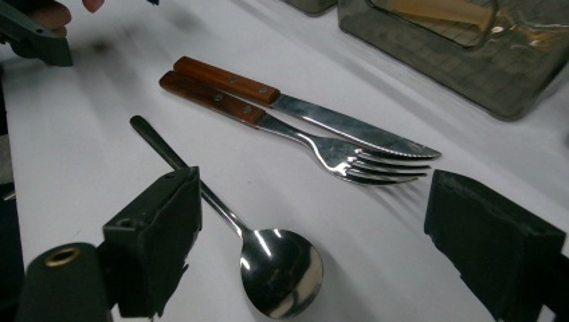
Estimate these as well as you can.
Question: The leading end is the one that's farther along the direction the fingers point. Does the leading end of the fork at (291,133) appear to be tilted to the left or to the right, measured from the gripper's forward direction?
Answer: Left

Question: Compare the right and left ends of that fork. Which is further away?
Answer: Left

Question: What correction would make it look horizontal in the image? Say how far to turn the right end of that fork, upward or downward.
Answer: Turn it up by 24°

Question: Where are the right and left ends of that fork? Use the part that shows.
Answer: (417,191) and (162,75)

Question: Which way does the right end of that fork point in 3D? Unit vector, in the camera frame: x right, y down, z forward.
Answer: (0.83, 0.42, -0.38)

